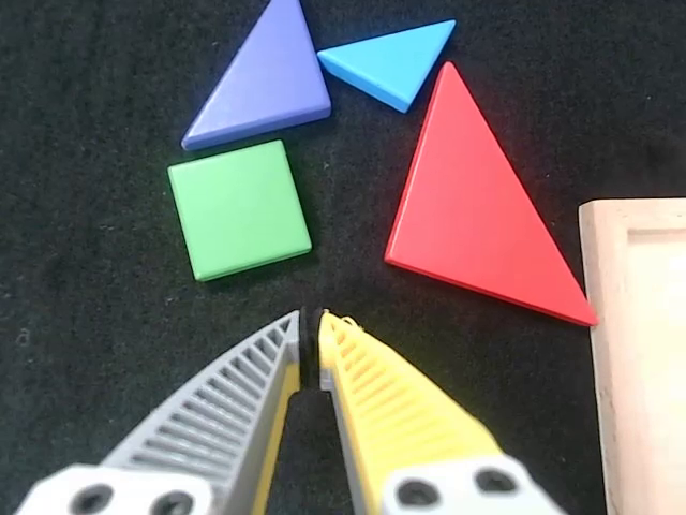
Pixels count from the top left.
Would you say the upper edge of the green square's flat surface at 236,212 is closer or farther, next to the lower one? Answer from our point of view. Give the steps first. Normal (right, down, forward): x=0.04, y=-0.14, z=-0.99
Result: farther
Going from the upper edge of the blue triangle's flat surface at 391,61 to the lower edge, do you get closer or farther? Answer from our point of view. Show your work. Normal (right, down, forward): x=0.01, y=-0.19, z=-0.98
Result: closer
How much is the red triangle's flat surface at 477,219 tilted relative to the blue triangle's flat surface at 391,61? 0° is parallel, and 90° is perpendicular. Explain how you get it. Normal (right, down, forward): x=0.02, y=-0.19, z=-0.98
Other normal: x=0.01, y=-0.19, z=-0.98
Result: 1°
